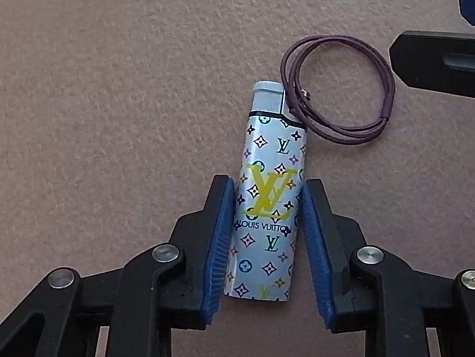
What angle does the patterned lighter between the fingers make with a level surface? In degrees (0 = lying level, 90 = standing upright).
2 degrees
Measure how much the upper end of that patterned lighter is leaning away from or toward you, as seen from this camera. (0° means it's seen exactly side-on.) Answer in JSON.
{"direction": "away", "degrees": 6}
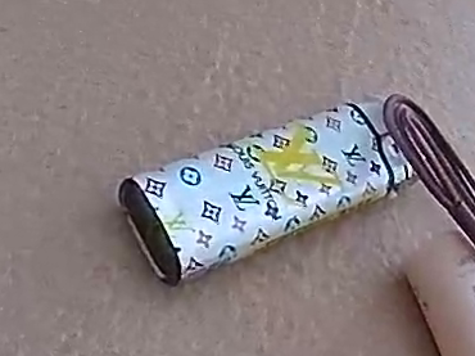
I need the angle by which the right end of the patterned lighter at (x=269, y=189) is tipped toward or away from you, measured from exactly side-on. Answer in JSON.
{"direction": "away", "degrees": 42}
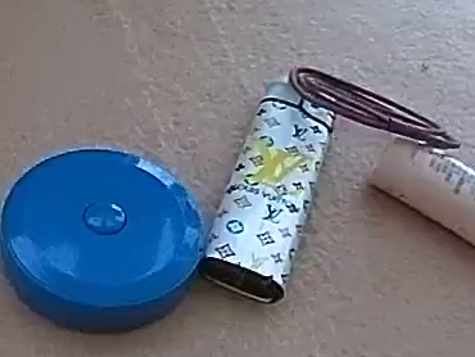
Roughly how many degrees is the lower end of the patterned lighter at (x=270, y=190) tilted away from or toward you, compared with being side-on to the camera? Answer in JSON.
{"direction": "toward", "degrees": 47}
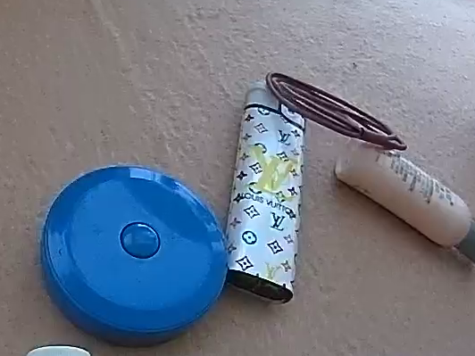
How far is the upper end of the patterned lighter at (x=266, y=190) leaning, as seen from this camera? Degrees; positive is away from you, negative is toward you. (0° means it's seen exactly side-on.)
41
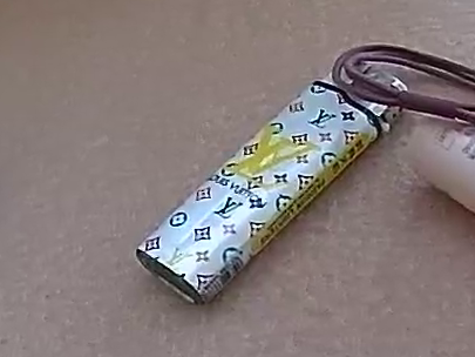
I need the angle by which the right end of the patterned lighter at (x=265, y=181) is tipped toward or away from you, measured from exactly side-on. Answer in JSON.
{"direction": "away", "degrees": 23}
